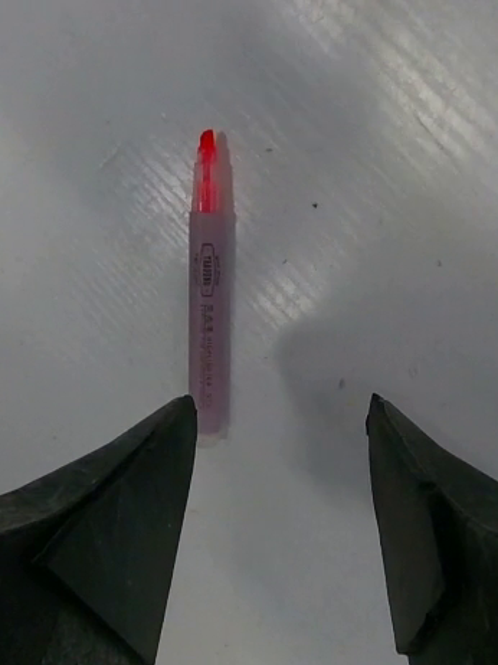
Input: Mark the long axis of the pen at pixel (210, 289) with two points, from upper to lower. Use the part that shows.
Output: (211, 130) and (209, 442)
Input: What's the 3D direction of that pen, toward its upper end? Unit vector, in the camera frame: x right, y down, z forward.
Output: x=0.02, y=-0.97, z=-0.25
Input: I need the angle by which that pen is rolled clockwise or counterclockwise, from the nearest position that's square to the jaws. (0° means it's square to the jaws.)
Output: 3 degrees CW
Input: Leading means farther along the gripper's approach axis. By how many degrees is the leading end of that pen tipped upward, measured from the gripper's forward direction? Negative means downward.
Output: 55
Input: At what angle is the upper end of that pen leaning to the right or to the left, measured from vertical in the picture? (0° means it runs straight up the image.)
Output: 0 degrees
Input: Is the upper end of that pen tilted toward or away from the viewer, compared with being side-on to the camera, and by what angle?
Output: 11 degrees toward
